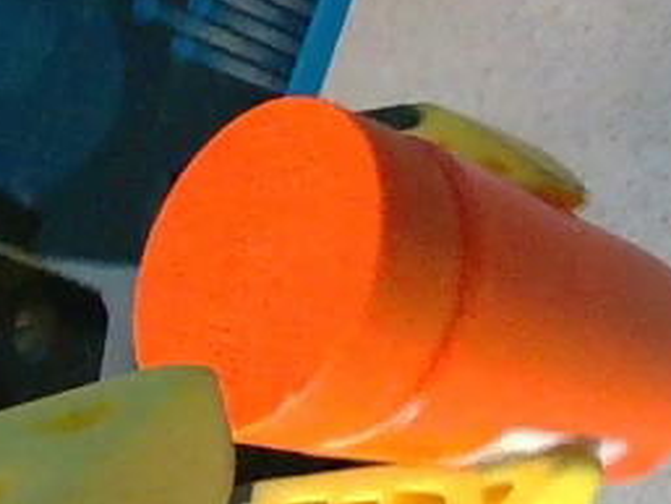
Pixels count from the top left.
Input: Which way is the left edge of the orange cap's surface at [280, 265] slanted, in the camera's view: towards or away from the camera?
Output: Away.
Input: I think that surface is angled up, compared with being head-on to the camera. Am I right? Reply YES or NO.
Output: YES
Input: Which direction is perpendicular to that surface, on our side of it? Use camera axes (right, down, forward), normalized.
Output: [-0.63, -0.23, -0.74]
